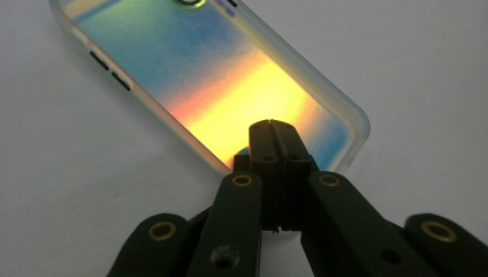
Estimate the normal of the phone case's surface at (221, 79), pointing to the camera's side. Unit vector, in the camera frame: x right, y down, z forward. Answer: (0.23, -0.34, -0.91)
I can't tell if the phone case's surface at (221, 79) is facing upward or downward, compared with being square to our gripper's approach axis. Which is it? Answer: up
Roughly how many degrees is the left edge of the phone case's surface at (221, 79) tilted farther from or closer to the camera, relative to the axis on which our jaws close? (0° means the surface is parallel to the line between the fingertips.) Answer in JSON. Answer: {"direction": "closer", "degrees": 13}
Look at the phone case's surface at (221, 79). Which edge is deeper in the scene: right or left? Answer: right
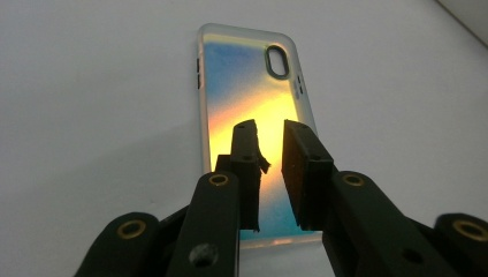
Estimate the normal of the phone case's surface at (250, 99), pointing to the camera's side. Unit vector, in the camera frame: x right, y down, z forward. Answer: (0.28, -0.44, -0.85)
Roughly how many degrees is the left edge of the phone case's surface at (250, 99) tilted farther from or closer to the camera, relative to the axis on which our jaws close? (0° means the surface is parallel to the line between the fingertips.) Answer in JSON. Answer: {"direction": "closer", "degrees": 16}
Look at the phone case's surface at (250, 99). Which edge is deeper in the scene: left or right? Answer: right
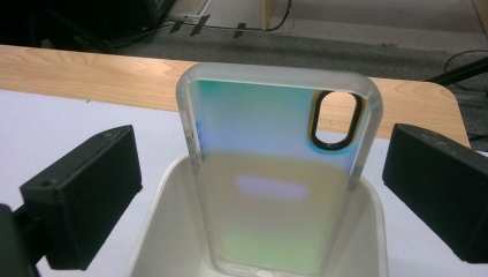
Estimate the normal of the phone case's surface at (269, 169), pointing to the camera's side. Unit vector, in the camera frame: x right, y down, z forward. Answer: (-0.16, 0.59, -0.79)
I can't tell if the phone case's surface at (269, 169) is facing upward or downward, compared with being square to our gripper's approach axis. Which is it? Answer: down
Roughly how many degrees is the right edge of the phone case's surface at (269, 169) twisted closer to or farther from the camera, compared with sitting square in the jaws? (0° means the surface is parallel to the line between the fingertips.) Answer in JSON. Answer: {"direction": "closer", "degrees": 9}
